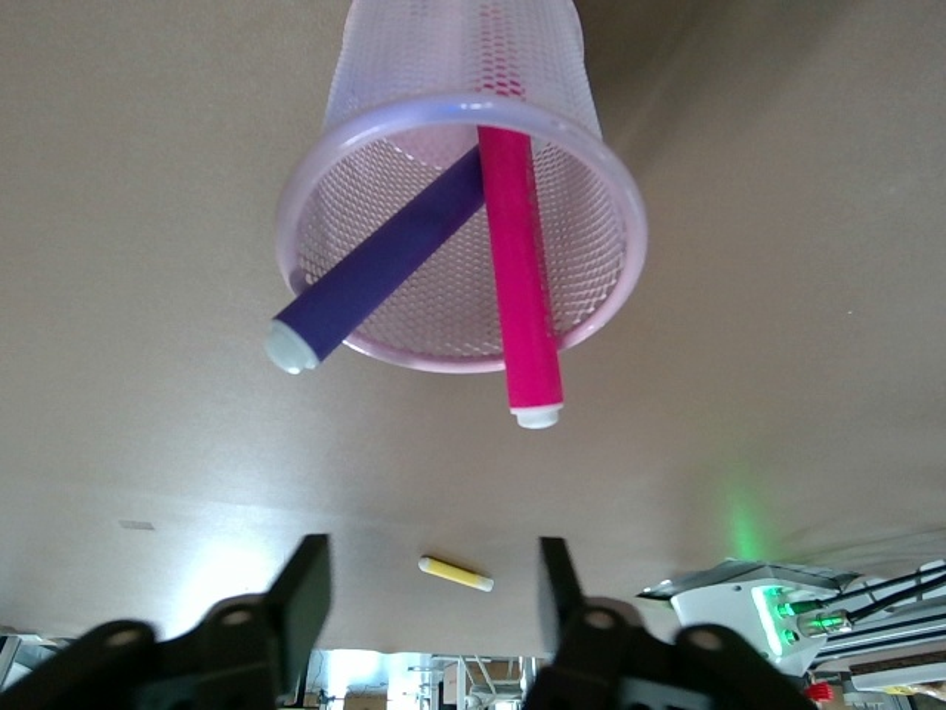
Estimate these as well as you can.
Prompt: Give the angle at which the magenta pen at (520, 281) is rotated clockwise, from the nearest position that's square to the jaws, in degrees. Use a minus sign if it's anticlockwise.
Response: -7

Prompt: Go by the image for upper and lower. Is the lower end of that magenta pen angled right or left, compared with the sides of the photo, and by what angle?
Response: Right by 8°

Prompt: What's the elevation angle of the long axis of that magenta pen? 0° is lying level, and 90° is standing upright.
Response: 55°

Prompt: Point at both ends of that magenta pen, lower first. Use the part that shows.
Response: (539, 428) and (499, 126)

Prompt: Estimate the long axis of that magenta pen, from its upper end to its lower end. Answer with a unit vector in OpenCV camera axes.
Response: [0.13, 0.99, -0.03]

